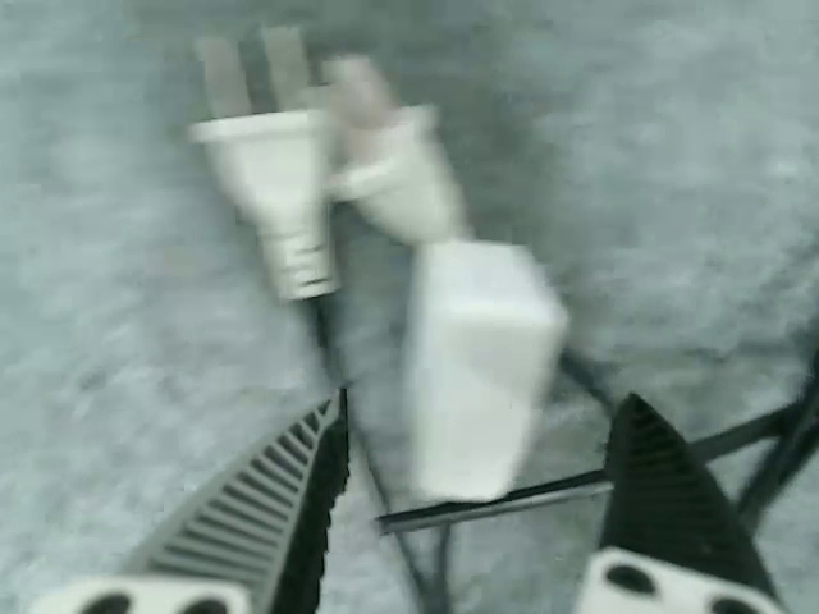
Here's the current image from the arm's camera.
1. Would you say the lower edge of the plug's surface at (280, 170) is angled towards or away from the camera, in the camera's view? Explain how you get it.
Normal (right, down, forward): [0.03, 0.37, -0.93]
Result: Away.
